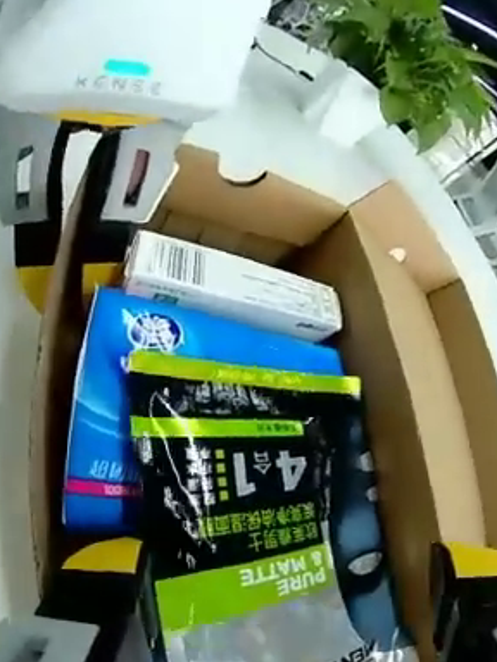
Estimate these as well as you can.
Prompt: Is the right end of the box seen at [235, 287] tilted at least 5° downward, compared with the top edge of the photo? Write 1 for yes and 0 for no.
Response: 1

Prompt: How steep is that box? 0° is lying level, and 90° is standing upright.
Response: 1°

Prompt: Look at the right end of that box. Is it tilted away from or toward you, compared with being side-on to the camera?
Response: away

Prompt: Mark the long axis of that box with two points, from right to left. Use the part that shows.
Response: [342, 322] and [127, 257]

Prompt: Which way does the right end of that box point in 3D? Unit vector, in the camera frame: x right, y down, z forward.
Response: [0.89, 0.24, 0.40]

